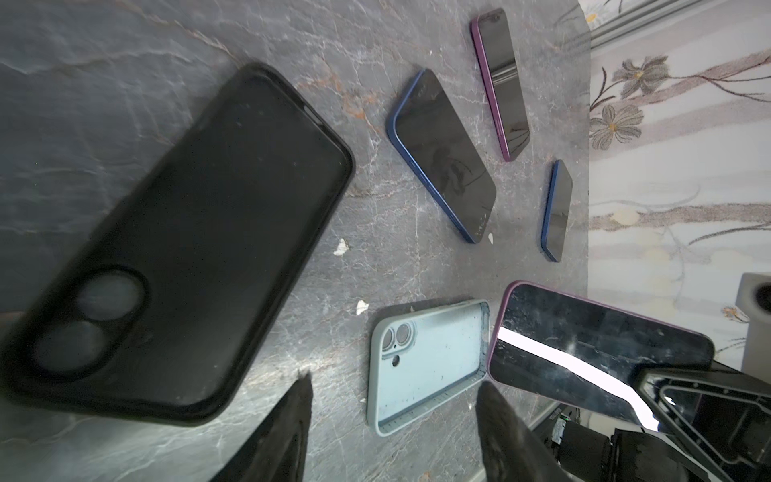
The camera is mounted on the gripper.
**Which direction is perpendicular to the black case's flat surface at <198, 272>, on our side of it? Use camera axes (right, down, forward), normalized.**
(0.66, 0.01, -0.75)

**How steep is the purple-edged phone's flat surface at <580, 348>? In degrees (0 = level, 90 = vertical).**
43°

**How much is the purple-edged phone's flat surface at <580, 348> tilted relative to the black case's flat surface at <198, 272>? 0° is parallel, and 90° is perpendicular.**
44°

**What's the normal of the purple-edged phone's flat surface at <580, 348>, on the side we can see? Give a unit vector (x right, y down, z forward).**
(-0.05, 0.05, -1.00)

